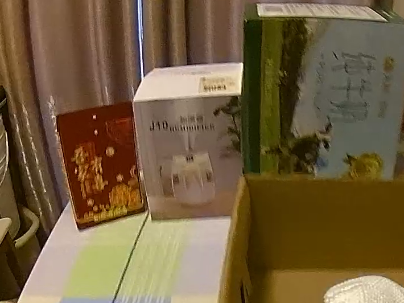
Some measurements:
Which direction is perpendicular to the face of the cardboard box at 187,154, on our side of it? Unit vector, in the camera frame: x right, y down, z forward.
(-0.08, 0.46, -0.88)
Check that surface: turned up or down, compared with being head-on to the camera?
Down
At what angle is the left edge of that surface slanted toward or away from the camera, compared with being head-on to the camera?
7 degrees away from the camera
